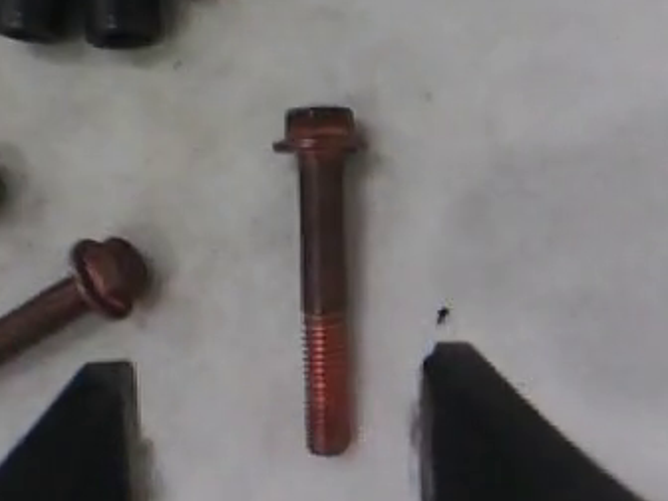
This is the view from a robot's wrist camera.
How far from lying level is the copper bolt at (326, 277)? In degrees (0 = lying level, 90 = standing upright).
3°
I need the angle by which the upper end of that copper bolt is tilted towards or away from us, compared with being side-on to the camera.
Towards by 3°
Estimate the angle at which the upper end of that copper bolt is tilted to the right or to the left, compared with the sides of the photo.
Left by 2°
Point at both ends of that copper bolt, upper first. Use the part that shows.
(321, 107) and (331, 456)
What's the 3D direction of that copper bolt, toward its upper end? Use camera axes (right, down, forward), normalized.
x=-0.03, y=-1.00, z=-0.03
